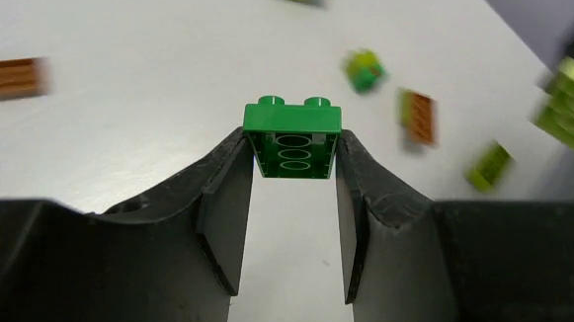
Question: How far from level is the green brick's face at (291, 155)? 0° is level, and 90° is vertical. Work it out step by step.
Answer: Normal (right, down, forward): [-0.05, 0.93, -0.37]
Up: [0.30, -0.30, -0.91]
Result: 88°

